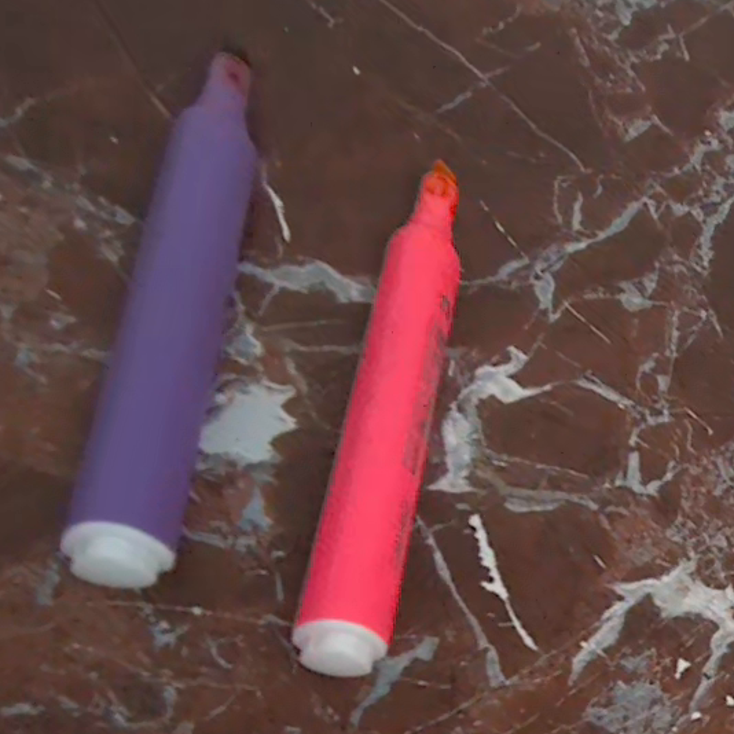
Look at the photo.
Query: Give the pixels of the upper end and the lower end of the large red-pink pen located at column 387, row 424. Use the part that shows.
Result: column 439, row 163 and column 336, row 676
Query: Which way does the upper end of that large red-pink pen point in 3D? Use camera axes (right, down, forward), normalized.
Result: x=0.21, y=-0.80, z=0.57
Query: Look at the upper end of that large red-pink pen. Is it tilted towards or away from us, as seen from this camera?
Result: Away from us.
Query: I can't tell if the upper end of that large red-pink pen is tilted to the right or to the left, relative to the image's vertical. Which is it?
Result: To the right.
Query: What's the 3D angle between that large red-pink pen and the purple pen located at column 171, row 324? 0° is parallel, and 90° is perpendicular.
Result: 3 degrees.
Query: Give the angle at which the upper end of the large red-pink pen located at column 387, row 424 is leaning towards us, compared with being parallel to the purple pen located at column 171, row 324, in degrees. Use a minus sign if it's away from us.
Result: 1
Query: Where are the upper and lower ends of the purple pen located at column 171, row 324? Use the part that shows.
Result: column 234, row 54 and column 110, row 586
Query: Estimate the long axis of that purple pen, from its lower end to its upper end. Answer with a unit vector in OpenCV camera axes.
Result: x=0.15, y=-0.80, z=0.58
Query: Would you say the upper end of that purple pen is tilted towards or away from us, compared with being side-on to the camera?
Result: Away from us.
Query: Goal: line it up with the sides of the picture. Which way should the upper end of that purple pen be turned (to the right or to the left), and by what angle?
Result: Turn it to the left by 13 degrees.
